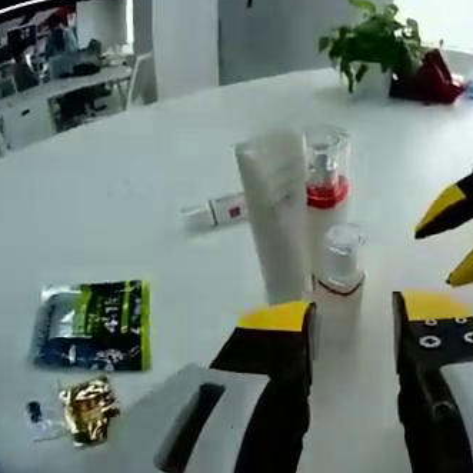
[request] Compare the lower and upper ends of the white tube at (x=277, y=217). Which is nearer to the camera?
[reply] Upper.
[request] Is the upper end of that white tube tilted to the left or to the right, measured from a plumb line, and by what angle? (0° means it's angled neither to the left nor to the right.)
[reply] 2° left.
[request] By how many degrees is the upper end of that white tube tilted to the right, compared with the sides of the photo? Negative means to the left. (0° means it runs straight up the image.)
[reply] -7
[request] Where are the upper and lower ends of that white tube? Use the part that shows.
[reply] (x=268, y=132) and (x=289, y=301)
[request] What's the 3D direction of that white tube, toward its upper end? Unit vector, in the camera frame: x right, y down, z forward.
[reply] [-0.17, -0.80, -0.58]
